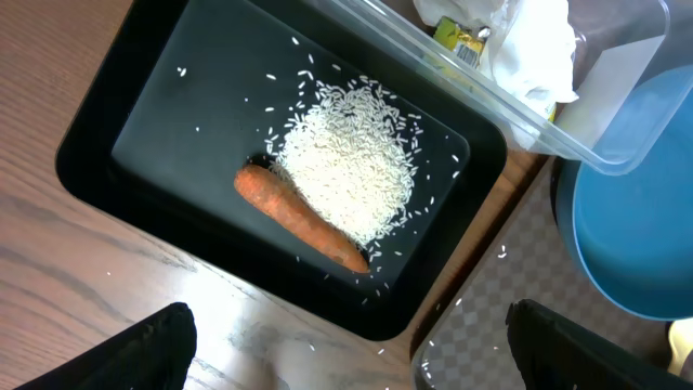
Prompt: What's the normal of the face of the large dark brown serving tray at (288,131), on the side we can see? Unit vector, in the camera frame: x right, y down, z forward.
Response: [0.10, 0.14, -0.99]

